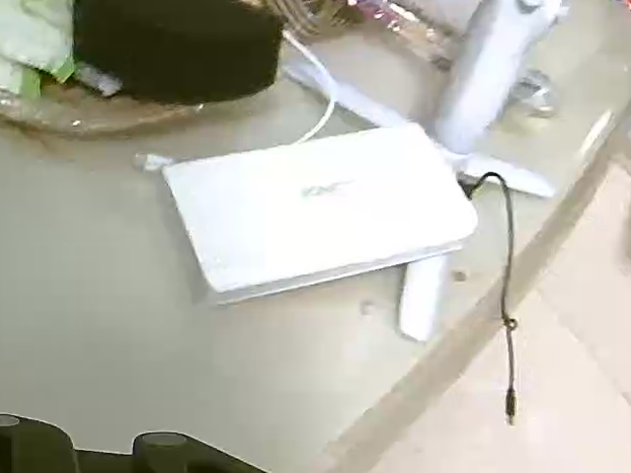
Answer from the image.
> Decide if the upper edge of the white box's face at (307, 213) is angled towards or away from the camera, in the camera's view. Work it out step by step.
Normal (right, down, forward): [0.26, -0.59, -0.77]
Result: Away.
